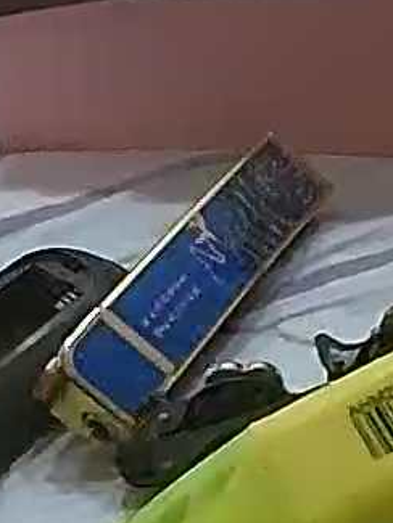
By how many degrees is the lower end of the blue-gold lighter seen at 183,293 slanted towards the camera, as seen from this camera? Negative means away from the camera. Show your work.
Ends: lower 71,431; upper 302,161
Axis, upper to lower (right, down, forward): (-0.51, 0.57, -0.64)
Result: 40
